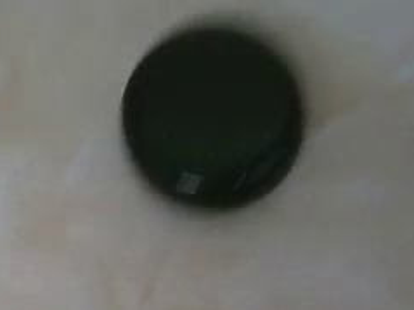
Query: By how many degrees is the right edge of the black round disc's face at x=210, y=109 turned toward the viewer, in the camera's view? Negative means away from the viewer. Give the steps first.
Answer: Normal (right, down, forward): (-0.03, -0.35, -0.94)
Result: 2
